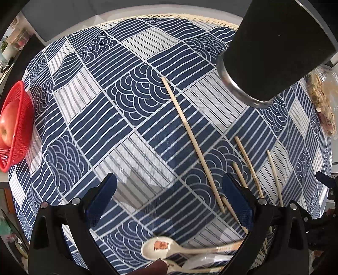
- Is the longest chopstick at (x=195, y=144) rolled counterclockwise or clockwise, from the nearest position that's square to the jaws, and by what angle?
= CCW by 26°.
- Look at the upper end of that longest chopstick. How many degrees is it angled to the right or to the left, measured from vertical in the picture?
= Left by 24°.
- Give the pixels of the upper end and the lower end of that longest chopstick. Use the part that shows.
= (x=162, y=76) and (x=223, y=213)
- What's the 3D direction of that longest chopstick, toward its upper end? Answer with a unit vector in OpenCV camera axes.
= x=-0.40, y=-0.91, z=0.12
